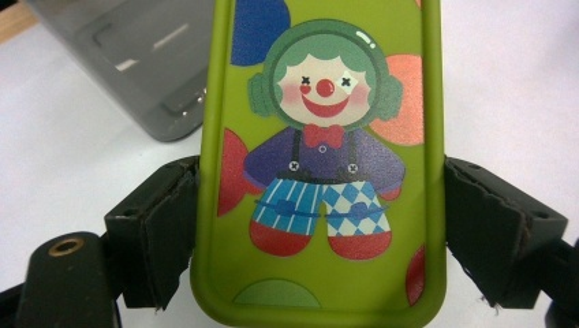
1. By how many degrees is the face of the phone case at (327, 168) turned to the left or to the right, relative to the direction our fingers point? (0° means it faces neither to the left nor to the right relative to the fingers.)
1 deg left.
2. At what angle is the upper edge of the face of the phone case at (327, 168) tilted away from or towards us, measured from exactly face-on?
6 deg away.
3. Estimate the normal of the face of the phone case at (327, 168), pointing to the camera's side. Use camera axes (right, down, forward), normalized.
[-0.02, -0.13, -0.99]
